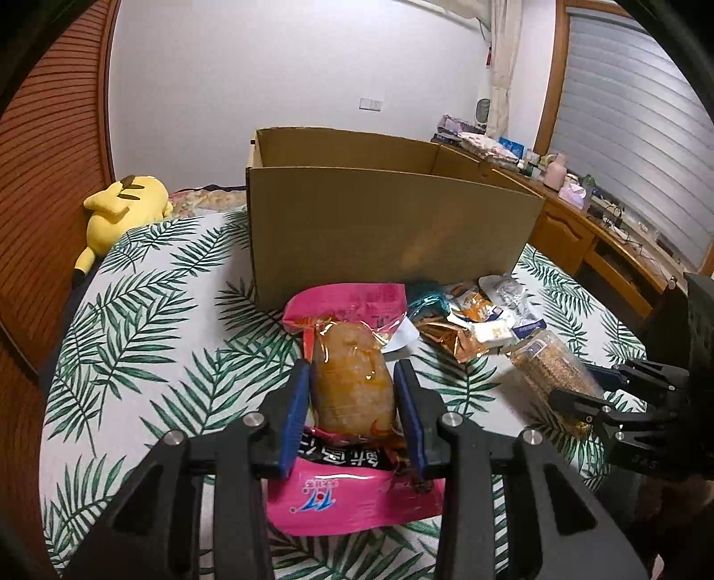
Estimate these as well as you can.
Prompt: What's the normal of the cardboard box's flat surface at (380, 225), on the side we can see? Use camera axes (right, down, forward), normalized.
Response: x=0.33, y=0.66, z=-0.67

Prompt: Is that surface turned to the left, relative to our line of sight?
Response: no

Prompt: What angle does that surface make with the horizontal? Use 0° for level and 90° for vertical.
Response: 87°

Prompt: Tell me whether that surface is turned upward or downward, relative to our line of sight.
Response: down

